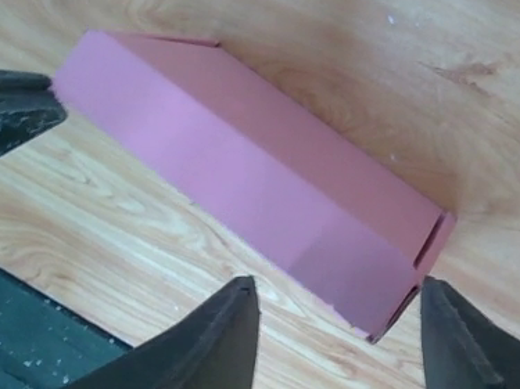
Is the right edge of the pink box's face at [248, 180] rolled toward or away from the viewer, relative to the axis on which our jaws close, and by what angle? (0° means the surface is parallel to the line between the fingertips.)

toward the viewer by 7°

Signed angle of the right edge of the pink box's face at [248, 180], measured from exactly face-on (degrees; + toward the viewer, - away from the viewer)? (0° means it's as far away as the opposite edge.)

17

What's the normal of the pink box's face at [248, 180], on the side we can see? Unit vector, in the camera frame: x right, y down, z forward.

[-0.27, -0.07, -0.96]

